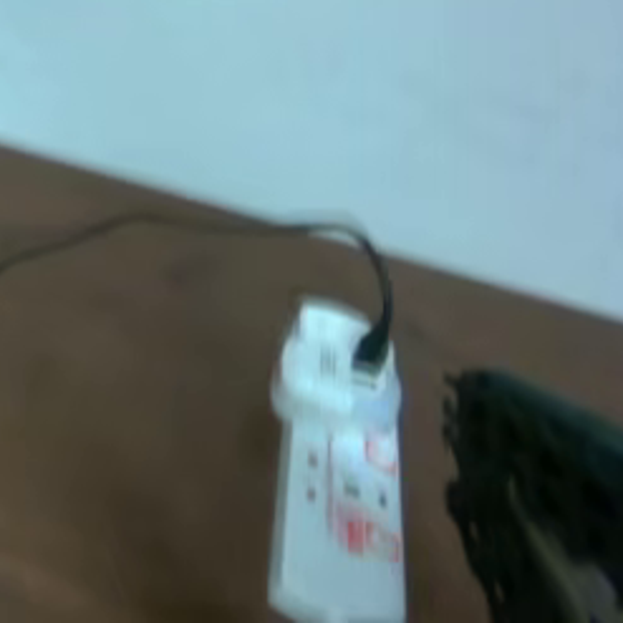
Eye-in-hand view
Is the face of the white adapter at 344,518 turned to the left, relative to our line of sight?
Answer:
no
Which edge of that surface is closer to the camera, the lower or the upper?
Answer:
the lower edge
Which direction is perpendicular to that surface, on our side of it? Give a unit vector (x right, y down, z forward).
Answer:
x=0.27, y=-0.67, z=-0.69
